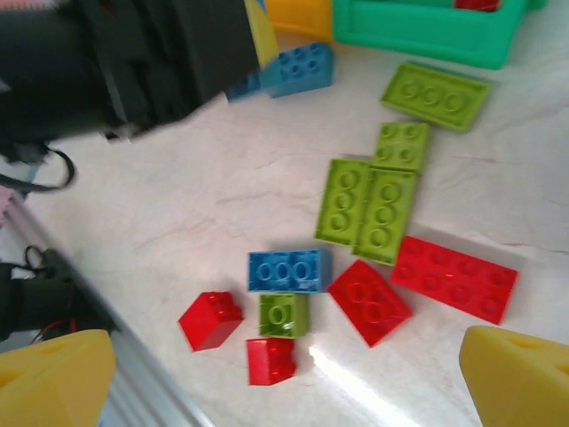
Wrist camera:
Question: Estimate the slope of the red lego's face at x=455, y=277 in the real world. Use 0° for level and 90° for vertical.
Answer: 0°

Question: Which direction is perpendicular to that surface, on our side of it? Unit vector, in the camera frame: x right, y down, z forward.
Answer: [-0.54, -0.19, -0.82]

